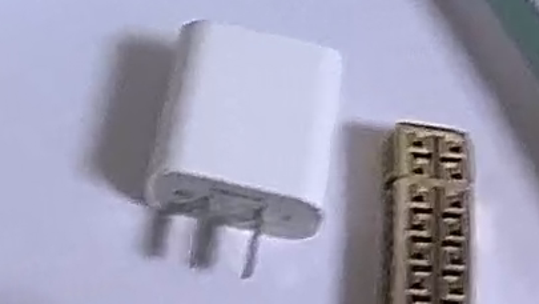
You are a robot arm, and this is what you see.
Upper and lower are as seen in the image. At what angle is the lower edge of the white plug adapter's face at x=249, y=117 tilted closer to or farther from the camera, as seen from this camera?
27 deg closer to the camera
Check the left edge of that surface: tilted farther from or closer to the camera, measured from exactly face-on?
Closer to the camera
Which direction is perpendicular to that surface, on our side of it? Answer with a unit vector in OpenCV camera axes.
(0.19, -0.41, -0.89)
